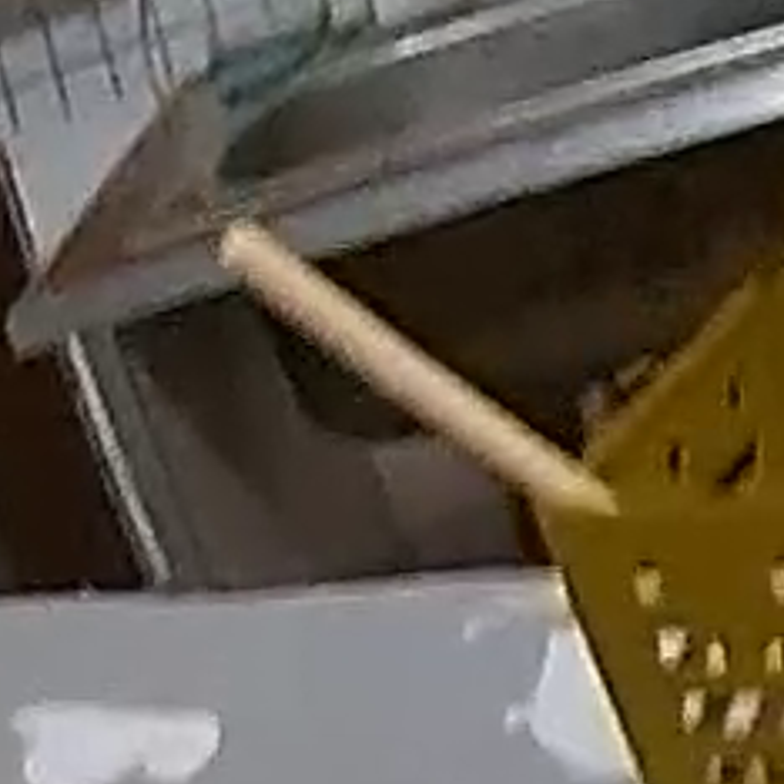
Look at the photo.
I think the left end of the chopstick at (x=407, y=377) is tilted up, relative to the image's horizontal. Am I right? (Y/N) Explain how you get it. Ends: left (x=213, y=229); right (x=608, y=518)
Result: Y
